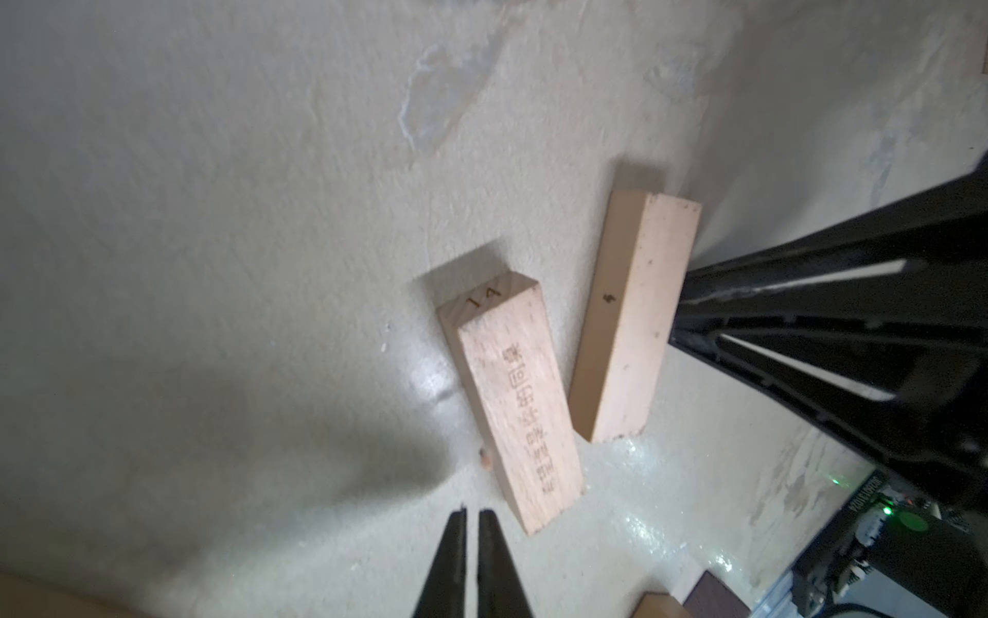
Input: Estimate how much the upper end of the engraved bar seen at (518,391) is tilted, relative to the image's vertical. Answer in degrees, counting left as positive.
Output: 15
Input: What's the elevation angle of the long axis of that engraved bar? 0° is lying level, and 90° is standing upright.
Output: 0 degrees
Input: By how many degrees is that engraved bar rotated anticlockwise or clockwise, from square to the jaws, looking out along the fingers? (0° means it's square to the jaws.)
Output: 16 degrees anticlockwise
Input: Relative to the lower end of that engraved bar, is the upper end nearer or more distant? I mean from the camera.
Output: Nearer
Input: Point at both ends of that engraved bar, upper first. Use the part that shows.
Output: (487,277) and (554,528)
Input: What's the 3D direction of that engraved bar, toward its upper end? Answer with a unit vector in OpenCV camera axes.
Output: (-0.25, -0.87, -0.42)
